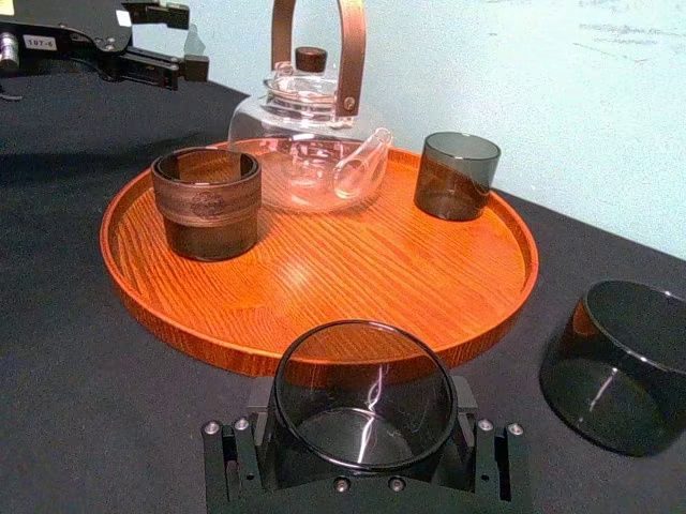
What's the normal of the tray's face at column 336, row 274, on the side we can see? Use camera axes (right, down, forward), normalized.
[0.08, -0.82, -0.56]
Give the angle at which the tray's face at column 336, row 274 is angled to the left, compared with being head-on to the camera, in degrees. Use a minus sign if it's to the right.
-7
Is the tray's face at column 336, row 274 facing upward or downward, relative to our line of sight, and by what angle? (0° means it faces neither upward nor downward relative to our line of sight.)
Upward by 53 degrees.
